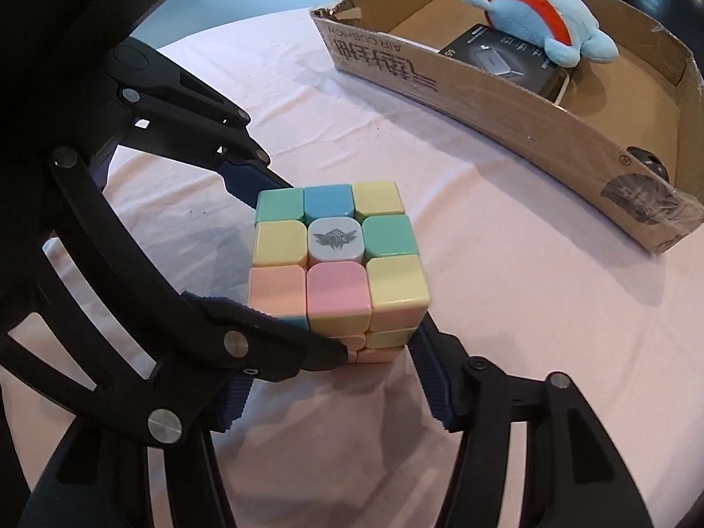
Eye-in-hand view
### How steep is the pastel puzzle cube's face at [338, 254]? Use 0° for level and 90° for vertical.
2 degrees

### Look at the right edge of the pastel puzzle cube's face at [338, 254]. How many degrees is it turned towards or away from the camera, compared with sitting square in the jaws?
Towards by 2 degrees

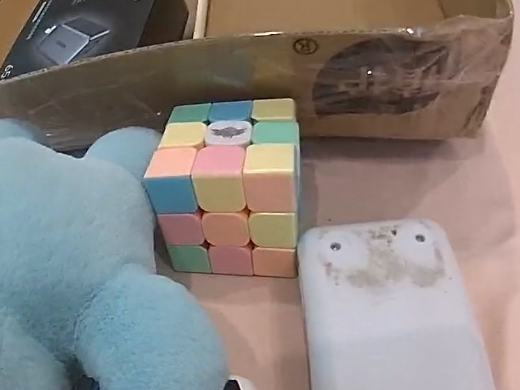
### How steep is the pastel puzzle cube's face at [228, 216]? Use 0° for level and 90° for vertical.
86 degrees

